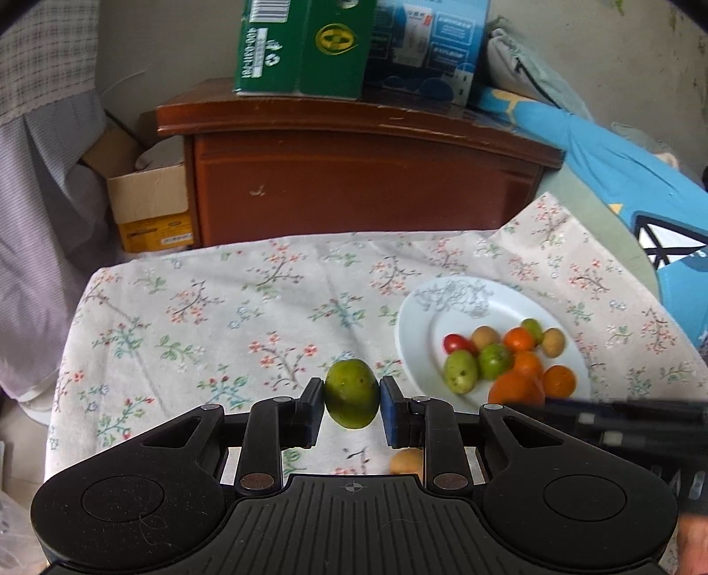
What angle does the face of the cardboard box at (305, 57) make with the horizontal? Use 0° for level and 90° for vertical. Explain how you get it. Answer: Normal (right, down, forward): x=0.20, y=0.63, z=-0.75
Up: x=0.14, y=-0.75, z=-0.65
Result: 88°
